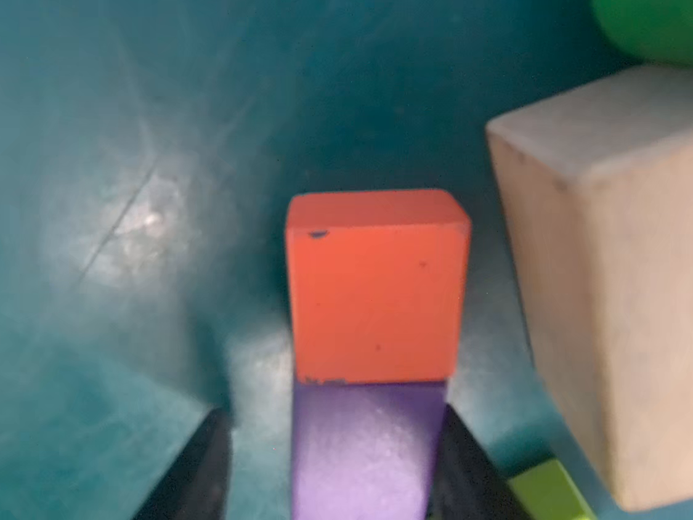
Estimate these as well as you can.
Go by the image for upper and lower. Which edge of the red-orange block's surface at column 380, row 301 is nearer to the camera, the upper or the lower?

Upper

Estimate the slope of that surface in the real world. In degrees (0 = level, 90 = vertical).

3°

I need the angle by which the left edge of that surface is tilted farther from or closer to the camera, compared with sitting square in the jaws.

2° farther

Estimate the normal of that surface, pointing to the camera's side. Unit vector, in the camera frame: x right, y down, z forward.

x=0.00, y=0.48, z=-0.88

